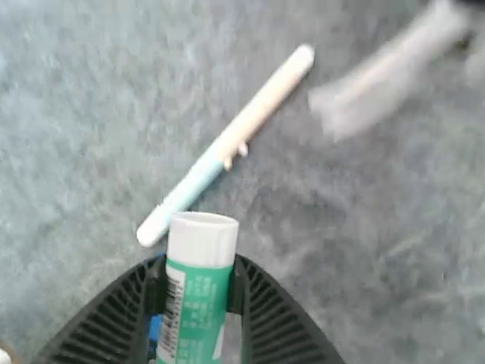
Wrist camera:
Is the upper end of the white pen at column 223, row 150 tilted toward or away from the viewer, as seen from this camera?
Away from the viewer.
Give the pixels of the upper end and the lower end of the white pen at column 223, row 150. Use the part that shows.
column 314, row 48 and column 140, row 243
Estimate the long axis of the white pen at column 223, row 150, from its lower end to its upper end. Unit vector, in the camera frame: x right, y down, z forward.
x=0.64, y=-0.73, z=0.24
